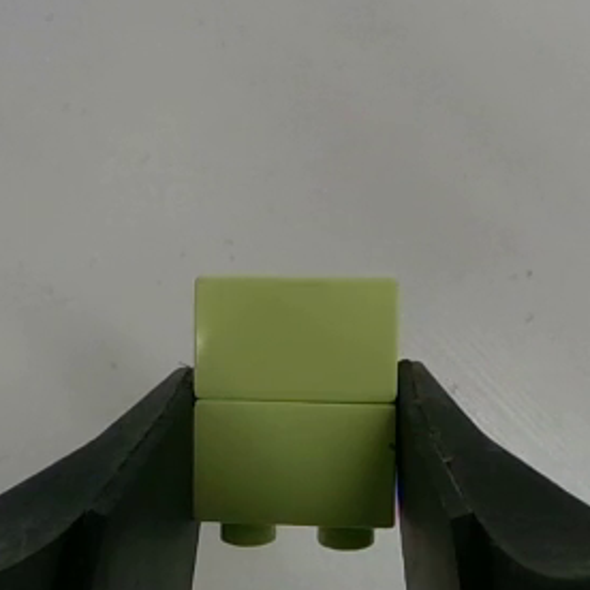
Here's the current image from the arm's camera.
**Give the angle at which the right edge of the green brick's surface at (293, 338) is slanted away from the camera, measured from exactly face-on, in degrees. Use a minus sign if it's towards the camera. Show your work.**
Normal (right, down, forward): (-0.08, -0.03, -1.00)
Result: -5

